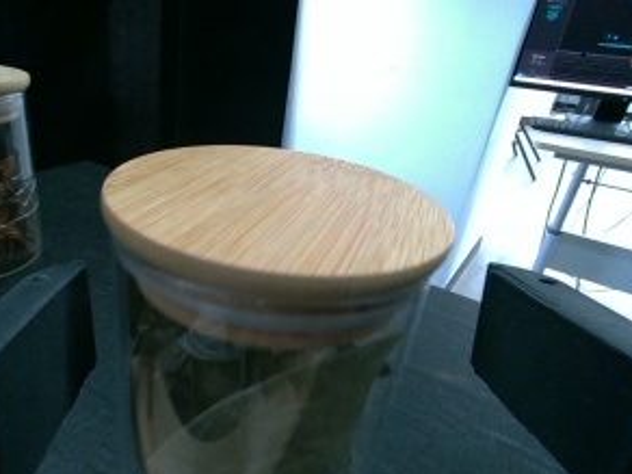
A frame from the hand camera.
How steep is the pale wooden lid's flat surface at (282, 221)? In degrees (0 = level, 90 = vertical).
0°.
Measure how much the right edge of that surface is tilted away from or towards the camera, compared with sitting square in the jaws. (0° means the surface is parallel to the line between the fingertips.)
4° away.
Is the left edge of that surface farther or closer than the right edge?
Closer.
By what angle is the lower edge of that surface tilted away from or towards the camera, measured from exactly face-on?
66° towards.
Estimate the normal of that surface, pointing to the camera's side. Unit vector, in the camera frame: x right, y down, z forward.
[0.15, -0.89, -0.42]
